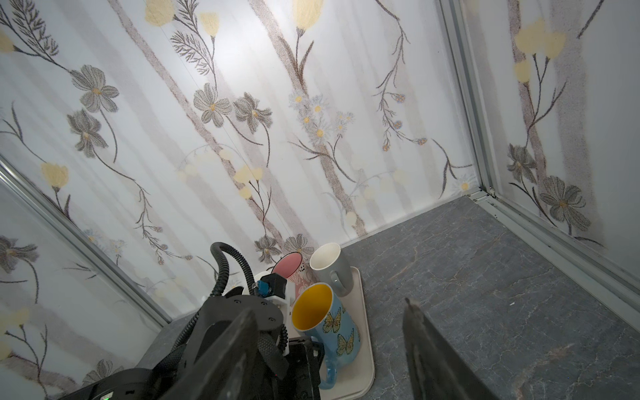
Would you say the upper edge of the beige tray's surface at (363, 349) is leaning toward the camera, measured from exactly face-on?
no
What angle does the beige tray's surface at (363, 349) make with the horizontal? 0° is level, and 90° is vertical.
1 deg
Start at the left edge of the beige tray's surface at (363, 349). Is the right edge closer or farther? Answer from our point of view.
closer
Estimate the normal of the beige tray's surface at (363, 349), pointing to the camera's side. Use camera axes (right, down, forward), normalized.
(-0.46, -0.80, -0.38)
